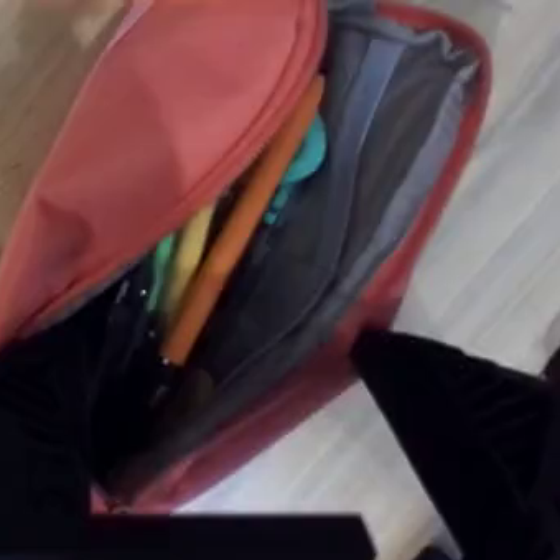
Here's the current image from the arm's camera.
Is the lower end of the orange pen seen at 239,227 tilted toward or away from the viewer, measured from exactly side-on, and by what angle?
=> toward by 7 deg
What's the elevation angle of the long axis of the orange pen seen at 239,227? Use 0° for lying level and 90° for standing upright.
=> 1 deg
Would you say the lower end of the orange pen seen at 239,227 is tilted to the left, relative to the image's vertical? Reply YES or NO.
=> YES
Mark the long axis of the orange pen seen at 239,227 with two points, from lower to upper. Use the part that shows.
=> 167,361 and 321,76
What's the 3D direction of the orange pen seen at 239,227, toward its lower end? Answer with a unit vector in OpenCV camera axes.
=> [-0.46, 0.88, -0.07]
